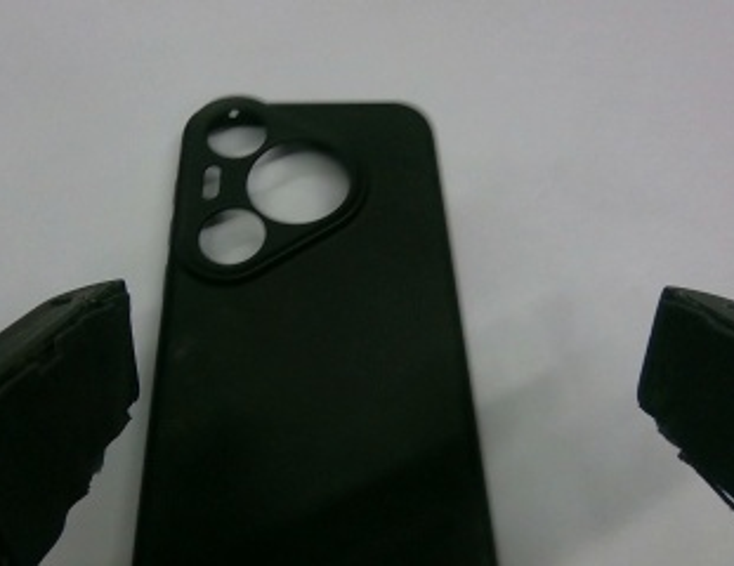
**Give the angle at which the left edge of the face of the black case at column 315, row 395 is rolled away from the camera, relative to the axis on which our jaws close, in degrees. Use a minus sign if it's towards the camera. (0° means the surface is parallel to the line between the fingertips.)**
-2

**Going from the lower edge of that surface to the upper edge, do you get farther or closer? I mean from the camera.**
farther

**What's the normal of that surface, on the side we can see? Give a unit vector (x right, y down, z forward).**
x=0.08, y=-0.41, z=-0.91

